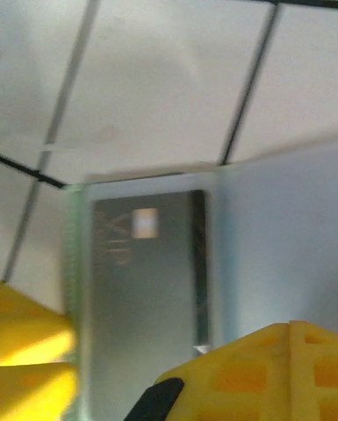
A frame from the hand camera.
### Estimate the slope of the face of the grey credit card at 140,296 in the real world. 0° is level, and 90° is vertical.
1 deg

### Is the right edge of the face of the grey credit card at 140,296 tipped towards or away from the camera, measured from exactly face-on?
towards the camera

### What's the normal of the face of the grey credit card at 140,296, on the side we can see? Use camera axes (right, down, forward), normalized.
(-0.63, -0.10, -0.77)

